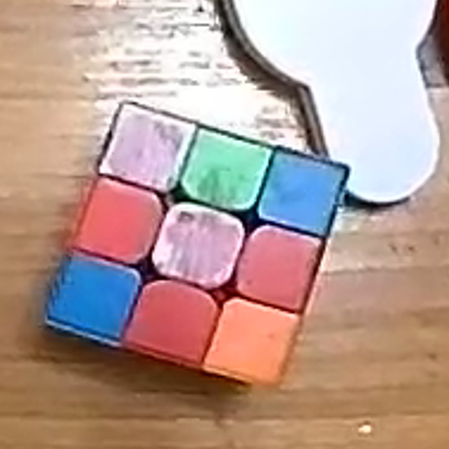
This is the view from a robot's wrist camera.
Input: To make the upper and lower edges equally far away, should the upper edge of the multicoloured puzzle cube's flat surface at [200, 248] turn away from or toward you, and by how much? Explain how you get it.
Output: Normal (right, down, forward): [0.09, -0.03, -1.00]
Result: turn it 1° toward me
